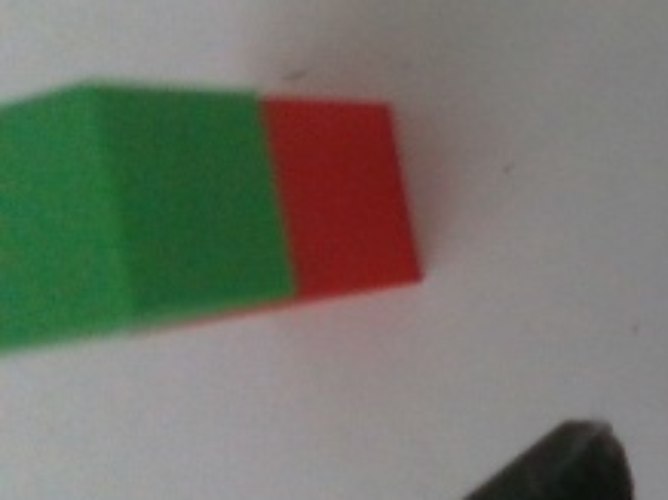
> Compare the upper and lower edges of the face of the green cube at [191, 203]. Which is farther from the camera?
upper
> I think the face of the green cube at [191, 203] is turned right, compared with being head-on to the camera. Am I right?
yes
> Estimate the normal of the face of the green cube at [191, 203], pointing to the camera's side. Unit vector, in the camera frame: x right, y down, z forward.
(0.83, -0.15, -0.54)
